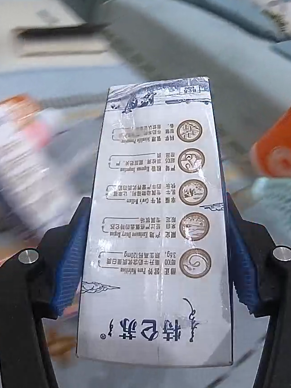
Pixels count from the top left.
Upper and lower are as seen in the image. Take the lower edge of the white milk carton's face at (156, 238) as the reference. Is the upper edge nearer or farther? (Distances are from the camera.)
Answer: Farther.
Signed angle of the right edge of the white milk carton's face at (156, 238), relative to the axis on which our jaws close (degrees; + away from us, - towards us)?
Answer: -8
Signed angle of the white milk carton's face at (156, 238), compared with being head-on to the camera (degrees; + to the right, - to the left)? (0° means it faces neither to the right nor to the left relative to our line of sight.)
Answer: -8
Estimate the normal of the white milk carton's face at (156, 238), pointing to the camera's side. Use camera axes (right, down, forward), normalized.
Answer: (-0.17, -0.43, -0.89)
